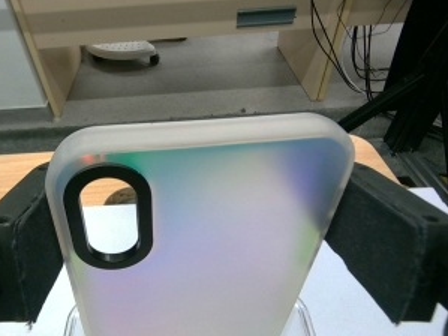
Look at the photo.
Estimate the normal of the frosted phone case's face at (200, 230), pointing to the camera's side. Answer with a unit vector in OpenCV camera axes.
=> [0.25, 0.54, -0.80]
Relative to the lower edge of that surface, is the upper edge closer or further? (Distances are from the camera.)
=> closer
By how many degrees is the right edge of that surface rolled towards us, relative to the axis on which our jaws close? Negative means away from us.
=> -6
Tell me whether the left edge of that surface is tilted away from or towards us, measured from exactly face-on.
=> towards
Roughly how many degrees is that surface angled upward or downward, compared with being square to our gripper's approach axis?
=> down by 13°
